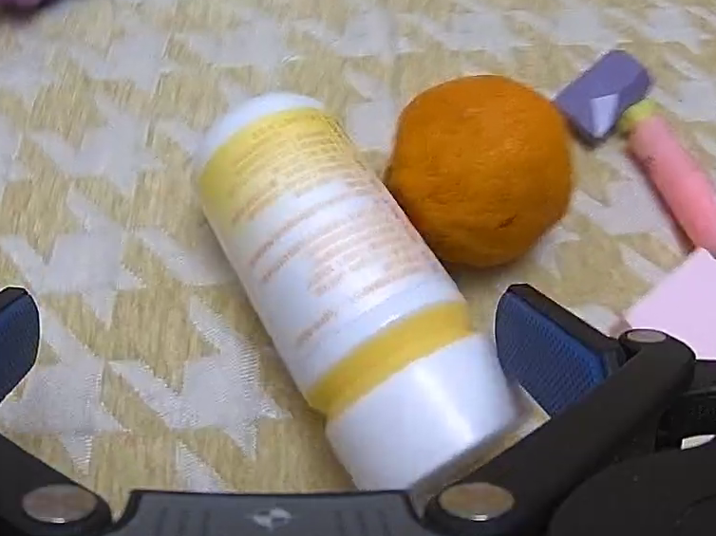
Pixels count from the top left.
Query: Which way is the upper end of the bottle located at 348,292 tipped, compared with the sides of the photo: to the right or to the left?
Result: left
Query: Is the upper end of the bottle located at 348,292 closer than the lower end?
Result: no
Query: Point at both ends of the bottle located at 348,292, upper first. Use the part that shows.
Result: 239,106 and 457,475
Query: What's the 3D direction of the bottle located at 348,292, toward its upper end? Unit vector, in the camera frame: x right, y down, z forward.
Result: (-0.48, -0.79, 0.38)
